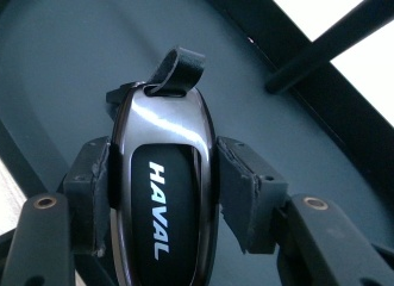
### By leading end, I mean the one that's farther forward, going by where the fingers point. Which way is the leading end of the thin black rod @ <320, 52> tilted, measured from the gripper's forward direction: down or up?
down

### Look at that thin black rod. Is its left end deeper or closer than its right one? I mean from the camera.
deeper

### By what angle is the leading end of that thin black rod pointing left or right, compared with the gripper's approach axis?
left by 2°

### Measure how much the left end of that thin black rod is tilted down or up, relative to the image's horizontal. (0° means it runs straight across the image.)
down by 35°

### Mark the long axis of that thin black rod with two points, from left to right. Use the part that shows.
<267, 90> and <393, 1>

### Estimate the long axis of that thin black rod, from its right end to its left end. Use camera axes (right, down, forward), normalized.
[-0.24, 0.16, 0.96]

